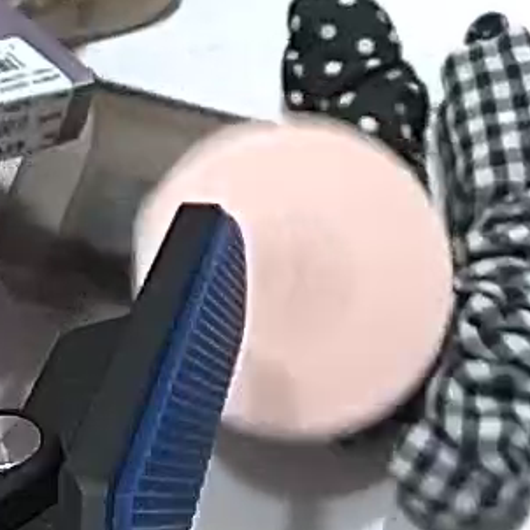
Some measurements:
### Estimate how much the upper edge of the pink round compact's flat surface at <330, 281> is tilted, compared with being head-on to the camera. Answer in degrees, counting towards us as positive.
2

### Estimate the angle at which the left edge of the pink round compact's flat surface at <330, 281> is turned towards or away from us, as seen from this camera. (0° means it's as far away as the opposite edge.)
6 degrees towards us.

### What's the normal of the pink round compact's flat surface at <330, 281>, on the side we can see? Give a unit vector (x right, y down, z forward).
[0.05, 0.02, -1.00]

